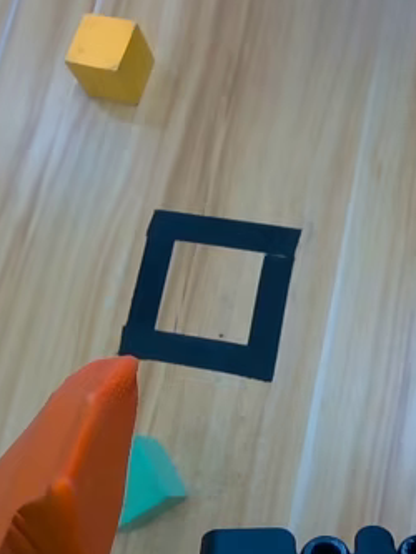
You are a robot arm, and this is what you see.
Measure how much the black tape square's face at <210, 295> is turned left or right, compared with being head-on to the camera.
15° left
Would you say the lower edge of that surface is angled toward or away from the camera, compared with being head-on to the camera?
Toward the camera
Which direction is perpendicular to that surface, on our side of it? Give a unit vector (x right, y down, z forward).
(-0.25, -0.32, -0.92)
